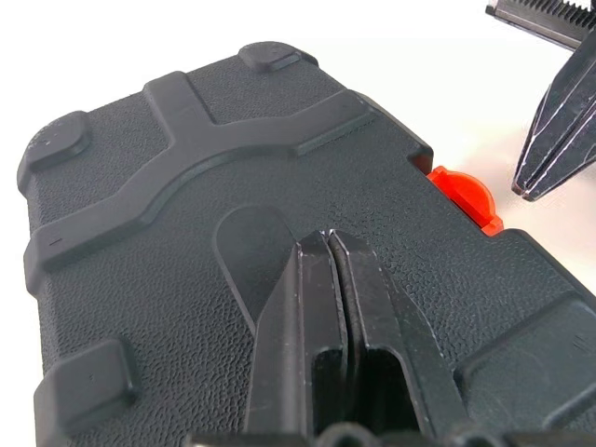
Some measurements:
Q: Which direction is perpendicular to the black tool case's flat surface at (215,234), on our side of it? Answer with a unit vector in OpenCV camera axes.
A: [-0.10, -0.57, -0.81]
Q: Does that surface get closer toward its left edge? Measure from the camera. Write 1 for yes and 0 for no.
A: 0
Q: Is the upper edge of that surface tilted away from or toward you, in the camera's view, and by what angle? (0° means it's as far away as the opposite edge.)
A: 35° away
